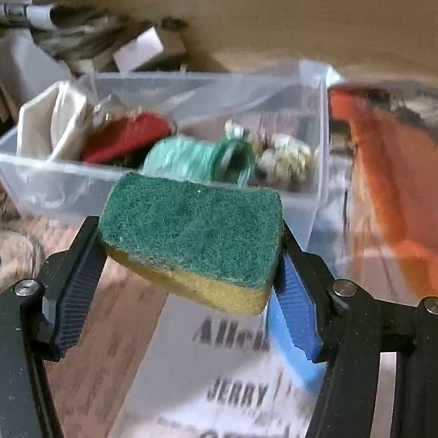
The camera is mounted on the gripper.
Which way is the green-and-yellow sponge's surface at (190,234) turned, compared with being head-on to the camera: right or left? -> Left
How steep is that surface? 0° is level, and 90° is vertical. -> 15°
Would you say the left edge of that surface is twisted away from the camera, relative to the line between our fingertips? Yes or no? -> Yes
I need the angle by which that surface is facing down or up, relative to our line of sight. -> 27° up
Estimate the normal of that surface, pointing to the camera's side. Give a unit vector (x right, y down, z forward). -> x=-0.08, y=-0.49, z=-0.87
